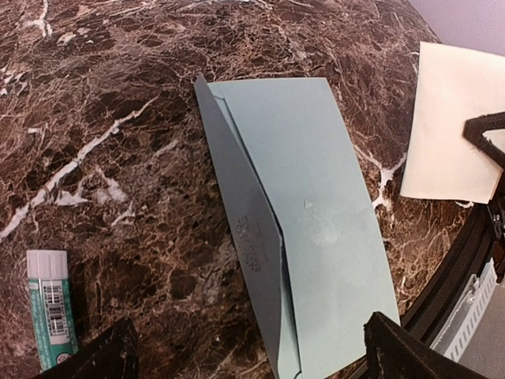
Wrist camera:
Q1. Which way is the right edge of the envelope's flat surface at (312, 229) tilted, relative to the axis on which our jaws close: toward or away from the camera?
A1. away from the camera

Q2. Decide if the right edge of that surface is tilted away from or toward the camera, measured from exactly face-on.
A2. away from the camera

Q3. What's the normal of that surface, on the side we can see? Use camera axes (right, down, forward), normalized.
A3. [0.35, -0.25, -0.90]

